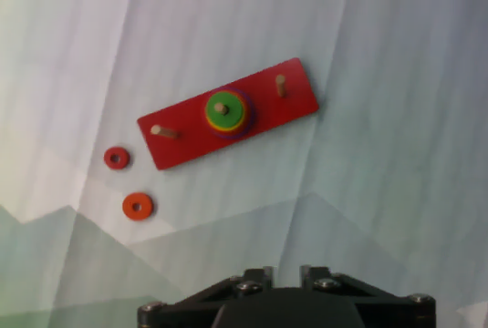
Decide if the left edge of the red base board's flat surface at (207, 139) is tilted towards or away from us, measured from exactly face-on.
away

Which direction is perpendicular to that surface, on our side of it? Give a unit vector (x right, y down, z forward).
[-0.09, 0.04, -1.00]

